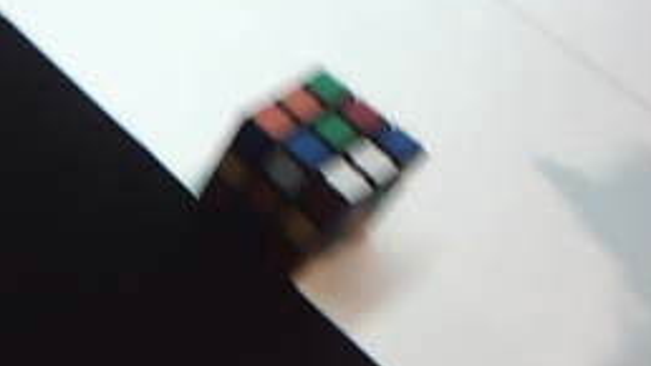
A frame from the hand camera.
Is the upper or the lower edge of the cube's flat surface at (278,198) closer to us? Upper
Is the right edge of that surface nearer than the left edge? Yep
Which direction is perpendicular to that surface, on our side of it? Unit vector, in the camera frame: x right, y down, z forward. [-0.49, 0.41, -0.77]
